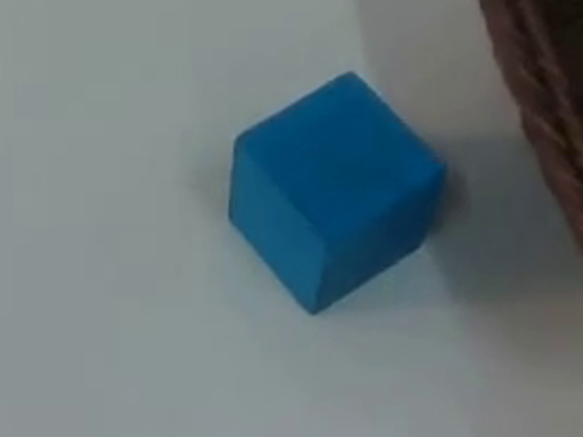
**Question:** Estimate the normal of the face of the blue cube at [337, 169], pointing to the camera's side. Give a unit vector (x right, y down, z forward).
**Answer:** x=0.08, y=-0.52, z=-0.85

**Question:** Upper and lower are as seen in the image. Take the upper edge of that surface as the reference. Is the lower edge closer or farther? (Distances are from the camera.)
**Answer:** closer

